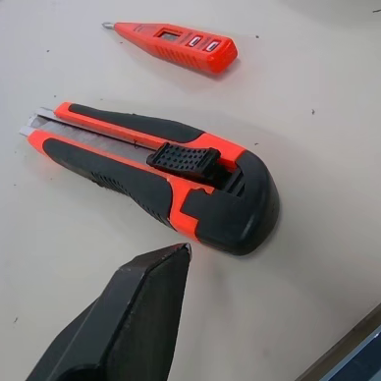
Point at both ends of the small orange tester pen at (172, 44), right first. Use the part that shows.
(236, 61) and (102, 25)
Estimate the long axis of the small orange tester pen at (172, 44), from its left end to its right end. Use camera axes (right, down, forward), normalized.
[0.61, 0.35, -0.71]
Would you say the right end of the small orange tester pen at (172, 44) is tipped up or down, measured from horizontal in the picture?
down
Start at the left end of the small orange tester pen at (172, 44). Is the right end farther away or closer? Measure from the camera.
closer
